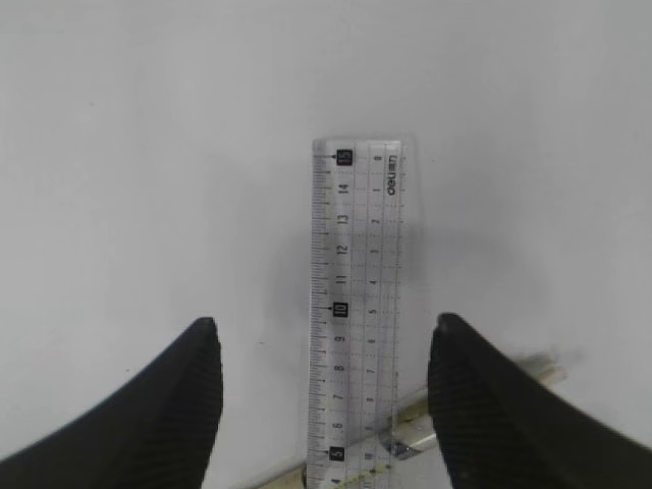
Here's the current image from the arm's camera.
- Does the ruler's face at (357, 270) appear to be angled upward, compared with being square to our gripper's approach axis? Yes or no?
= Yes.
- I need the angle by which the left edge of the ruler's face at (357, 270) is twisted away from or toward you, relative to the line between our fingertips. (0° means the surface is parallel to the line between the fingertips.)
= 7 degrees away from me.
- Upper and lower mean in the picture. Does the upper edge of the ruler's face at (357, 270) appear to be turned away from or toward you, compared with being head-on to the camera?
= Toward me.
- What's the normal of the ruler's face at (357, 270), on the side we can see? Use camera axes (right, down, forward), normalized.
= x=-0.09, y=0.24, z=-0.97
